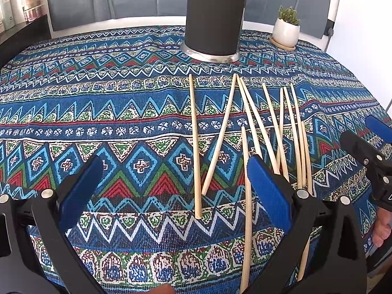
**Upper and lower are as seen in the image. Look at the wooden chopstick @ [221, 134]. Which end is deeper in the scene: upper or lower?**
Upper

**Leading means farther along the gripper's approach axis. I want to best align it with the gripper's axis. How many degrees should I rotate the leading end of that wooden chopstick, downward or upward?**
Turn it 27° down

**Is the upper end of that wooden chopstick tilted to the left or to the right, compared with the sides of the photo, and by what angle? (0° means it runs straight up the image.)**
15° right

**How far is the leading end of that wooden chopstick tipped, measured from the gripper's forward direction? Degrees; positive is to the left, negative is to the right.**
-25

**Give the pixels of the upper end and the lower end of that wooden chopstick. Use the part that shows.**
[235, 73] and [203, 195]

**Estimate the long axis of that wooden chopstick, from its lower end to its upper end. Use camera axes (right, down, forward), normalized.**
[0.29, -0.76, 0.58]

